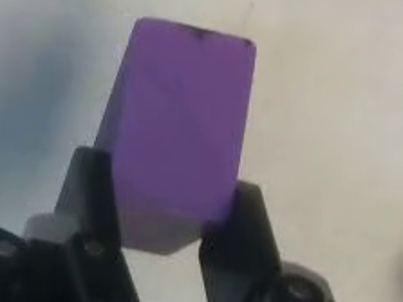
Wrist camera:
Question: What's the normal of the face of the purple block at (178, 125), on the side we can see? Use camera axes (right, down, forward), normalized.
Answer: x=0.26, y=-0.41, z=-0.87

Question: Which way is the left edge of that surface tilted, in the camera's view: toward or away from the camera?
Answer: toward

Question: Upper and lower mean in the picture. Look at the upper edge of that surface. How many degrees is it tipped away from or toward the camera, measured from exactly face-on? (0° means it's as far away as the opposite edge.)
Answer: away by 26°

